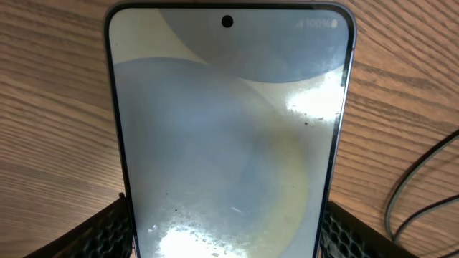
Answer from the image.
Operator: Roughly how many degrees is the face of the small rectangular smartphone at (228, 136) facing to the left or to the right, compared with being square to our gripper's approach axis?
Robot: left by 1 degree
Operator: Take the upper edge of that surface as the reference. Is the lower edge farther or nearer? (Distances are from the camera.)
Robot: farther
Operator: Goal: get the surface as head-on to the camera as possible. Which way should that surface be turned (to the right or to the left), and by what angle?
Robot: turn it right by 2 degrees
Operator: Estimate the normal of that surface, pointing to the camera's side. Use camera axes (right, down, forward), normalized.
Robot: (-0.02, 0.32, -0.95)
